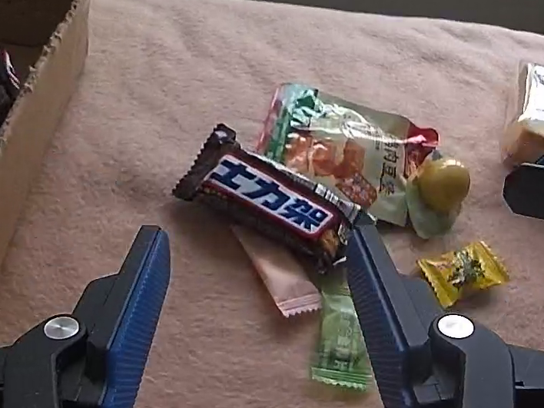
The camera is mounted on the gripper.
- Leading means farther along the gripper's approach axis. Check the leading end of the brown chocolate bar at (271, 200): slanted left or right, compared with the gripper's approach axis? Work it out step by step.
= Ends: left (193, 155); right (349, 243)
Axis, right to left (right, down, forward): [-0.87, -0.50, 0.01]
Fingers: [-0.04, -0.44, 0.90]
Result: left
